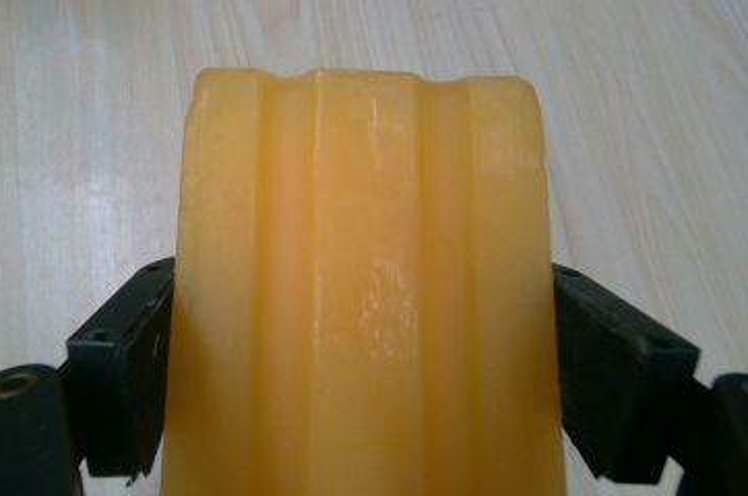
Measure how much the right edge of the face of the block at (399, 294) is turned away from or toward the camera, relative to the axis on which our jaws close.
3 deg away from the camera
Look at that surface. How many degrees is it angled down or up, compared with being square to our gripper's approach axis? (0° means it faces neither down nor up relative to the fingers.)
27 deg up
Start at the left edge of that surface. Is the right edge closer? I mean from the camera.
no
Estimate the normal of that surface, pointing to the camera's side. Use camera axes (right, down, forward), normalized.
x=0.20, y=-0.15, z=-0.97
